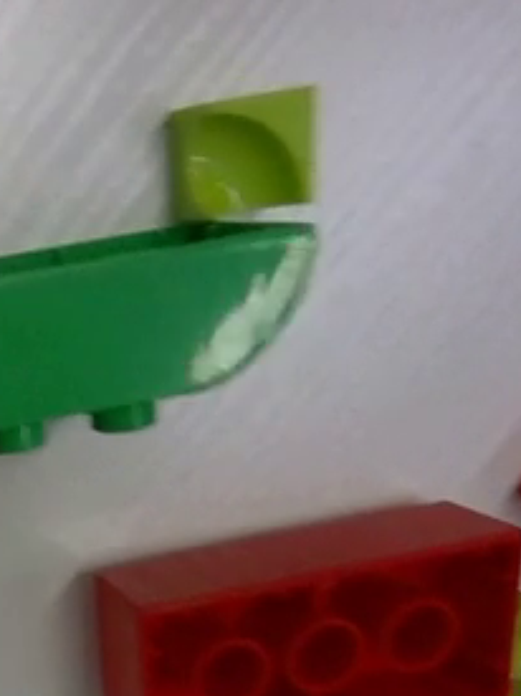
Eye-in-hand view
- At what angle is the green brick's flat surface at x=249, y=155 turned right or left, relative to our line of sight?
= Right by 10°.
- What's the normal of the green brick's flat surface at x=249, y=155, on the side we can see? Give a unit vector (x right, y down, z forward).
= x=0.18, y=0.29, z=-0.94
